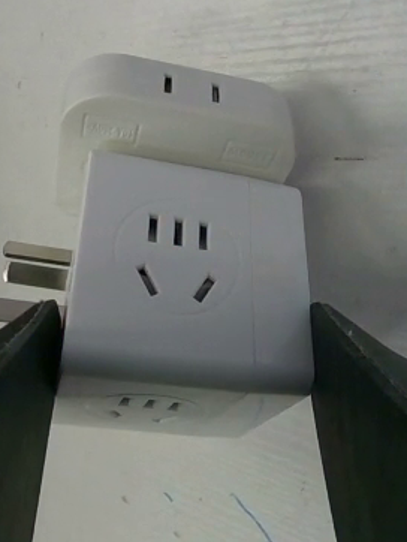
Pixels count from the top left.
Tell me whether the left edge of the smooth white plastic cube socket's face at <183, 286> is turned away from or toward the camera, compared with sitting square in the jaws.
Toward
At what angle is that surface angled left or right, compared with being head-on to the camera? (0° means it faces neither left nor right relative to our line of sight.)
16° right
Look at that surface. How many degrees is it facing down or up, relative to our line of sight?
25° up
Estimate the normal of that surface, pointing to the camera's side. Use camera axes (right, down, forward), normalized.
(0.29, -0.43, -0.86)
